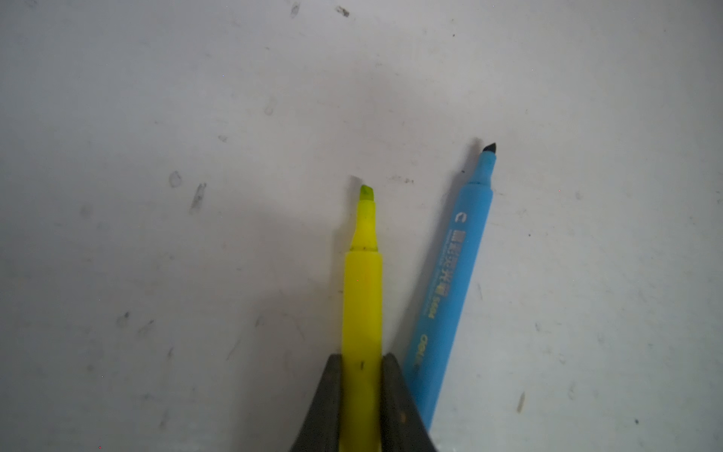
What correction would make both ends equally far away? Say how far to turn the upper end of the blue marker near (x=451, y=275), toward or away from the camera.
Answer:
turn it 14° toward the camera
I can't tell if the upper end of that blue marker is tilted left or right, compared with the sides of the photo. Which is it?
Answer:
right
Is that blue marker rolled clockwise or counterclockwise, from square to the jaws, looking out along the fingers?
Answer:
clockwise
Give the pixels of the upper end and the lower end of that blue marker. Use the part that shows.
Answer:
(x=491, y=142) and (x=409, y=417)
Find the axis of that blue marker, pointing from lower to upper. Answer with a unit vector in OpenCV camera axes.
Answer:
[0.39, -0.89, 0.24]
